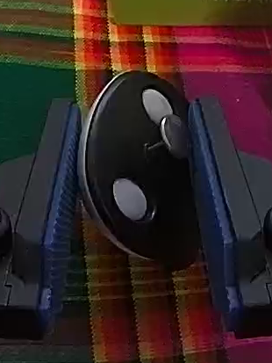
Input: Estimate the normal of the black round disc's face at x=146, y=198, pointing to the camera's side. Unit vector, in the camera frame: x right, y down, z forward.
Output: [0.51, -0.03, -0.86]
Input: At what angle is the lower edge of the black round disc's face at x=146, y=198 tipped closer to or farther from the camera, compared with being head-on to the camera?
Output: 0 deg
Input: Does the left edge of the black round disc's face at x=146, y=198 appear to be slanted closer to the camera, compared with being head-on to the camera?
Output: yep
